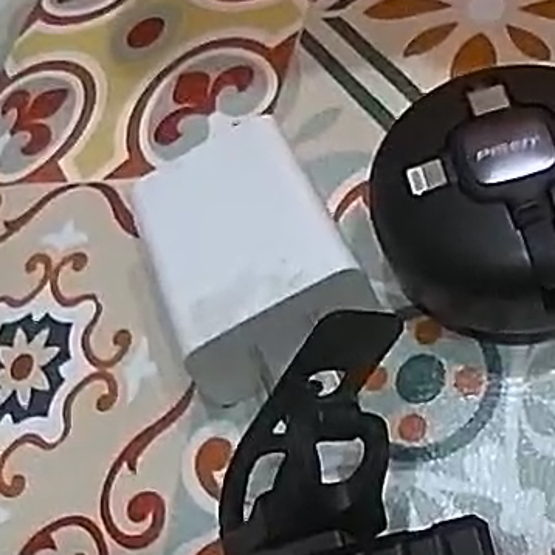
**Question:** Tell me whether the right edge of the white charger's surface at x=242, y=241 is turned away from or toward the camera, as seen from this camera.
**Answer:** toward

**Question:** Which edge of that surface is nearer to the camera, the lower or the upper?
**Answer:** lower

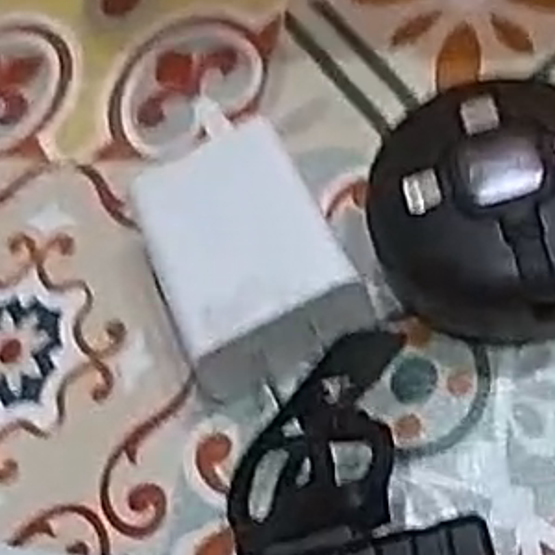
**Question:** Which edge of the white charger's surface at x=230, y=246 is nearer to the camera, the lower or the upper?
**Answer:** lower

